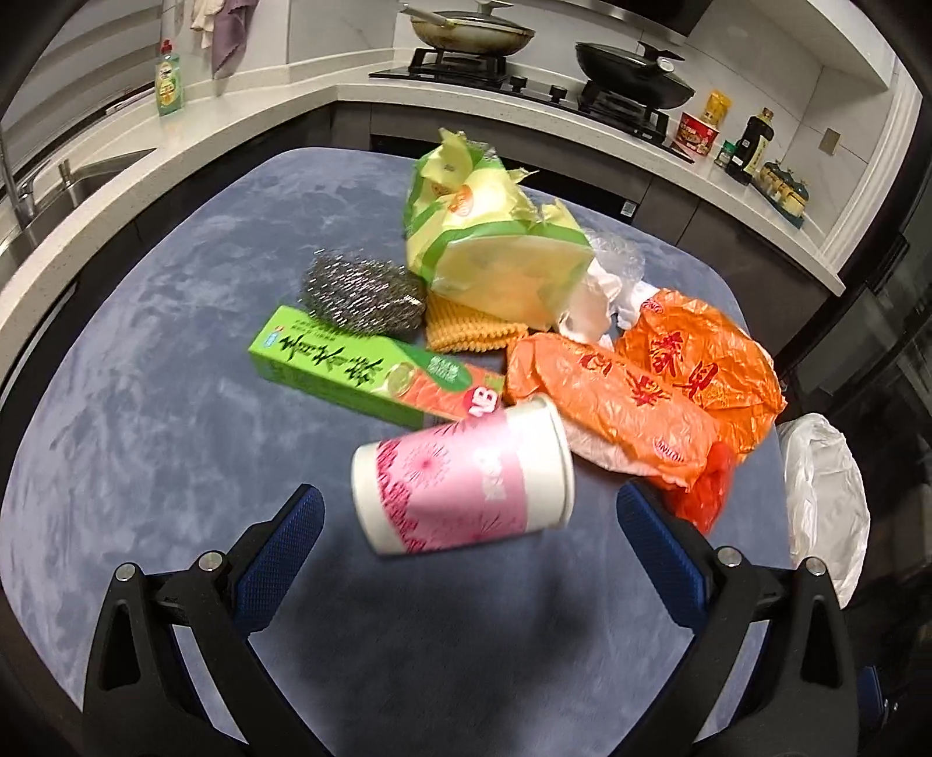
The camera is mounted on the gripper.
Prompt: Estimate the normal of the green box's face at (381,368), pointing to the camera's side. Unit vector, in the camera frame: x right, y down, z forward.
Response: [0.17, -0.57, -0.80]

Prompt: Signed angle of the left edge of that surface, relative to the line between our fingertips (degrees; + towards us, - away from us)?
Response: 9

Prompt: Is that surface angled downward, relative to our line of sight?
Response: Nope

